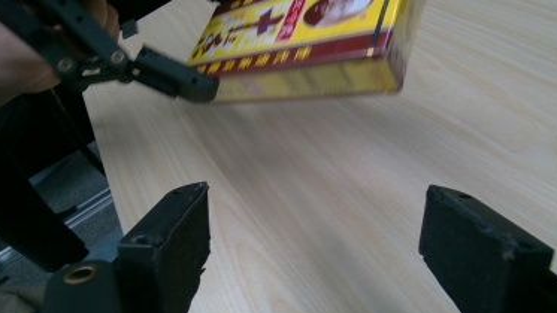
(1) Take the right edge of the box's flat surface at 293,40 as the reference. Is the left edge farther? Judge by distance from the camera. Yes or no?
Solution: yes
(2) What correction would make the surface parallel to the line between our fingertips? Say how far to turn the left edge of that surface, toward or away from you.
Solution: turn it 32° toward me
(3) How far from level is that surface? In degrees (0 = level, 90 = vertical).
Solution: 16°
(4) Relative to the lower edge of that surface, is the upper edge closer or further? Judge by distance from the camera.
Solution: further
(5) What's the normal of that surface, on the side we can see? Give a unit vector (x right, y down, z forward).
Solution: [-0.53, -0.46, -0.71]
